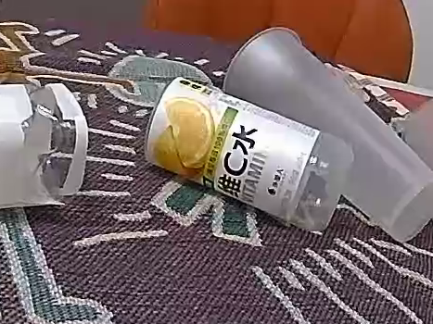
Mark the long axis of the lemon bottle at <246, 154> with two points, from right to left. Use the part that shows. <340, 195> and <150, 115>
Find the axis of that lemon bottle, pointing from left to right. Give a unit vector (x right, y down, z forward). [0.91, 0.37, -0.16]
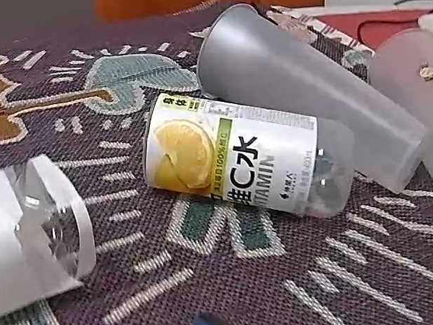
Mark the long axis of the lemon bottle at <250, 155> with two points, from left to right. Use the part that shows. <146, 131> and <351, 182>
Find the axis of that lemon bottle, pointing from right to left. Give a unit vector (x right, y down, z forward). [-0.97, -0.23, 0.04]
